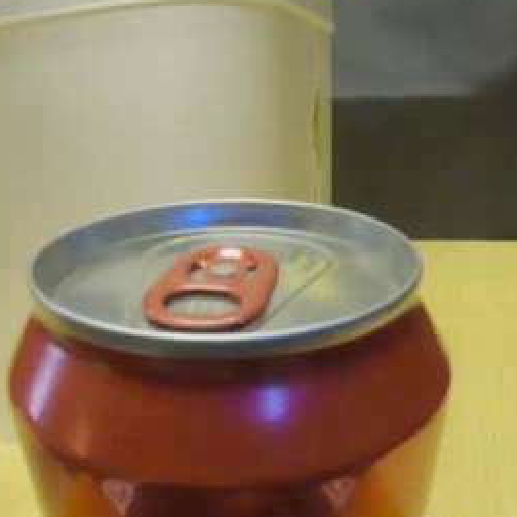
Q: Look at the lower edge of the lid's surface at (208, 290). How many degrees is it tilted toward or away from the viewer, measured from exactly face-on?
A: 64 degrees toward
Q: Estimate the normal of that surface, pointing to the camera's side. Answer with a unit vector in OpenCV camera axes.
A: [-0.04, -0.92, -0.40]
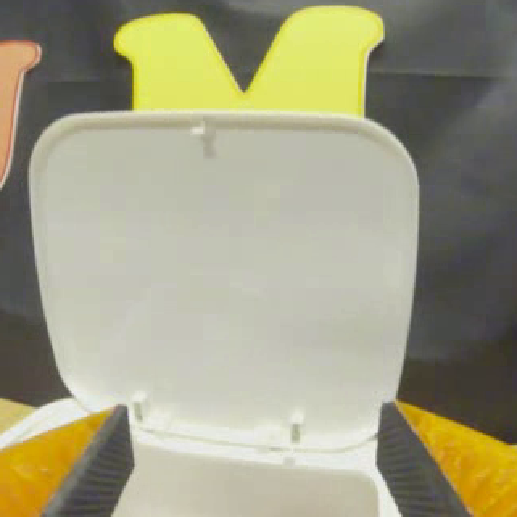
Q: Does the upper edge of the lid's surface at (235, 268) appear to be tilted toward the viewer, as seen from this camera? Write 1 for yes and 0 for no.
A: 1
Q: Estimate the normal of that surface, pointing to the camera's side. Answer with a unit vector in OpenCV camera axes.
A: [-0.17, 0.30, -0.94]
